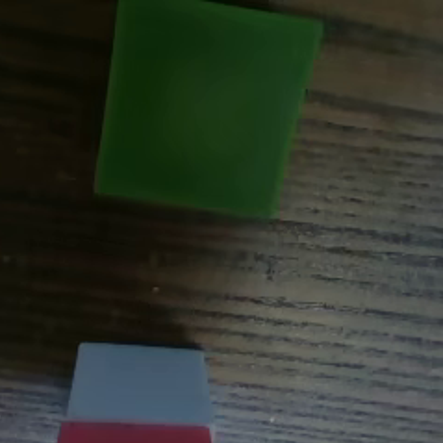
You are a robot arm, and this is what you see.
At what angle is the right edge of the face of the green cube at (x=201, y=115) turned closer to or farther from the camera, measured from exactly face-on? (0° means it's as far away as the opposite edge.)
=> 6 degrees farther from the camera
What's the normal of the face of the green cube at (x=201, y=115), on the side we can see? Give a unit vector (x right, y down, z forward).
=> x=0.14, y=0.28, z=-0.95
